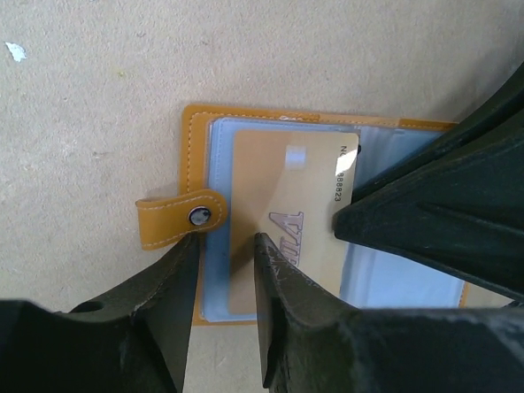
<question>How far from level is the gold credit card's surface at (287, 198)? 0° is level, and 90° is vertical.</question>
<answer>3°</answer>
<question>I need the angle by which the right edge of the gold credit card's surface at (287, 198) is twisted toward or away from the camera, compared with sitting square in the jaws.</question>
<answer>away from the camera by 8°</answer>
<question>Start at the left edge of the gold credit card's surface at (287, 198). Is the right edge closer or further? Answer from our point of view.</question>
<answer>further</answer>
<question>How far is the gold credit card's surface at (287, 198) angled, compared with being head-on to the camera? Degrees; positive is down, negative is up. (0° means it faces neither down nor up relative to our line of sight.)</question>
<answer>18</answer>
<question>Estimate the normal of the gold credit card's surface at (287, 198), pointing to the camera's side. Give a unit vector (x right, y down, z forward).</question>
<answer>(0.19, 0.29, -0.94)</answer>
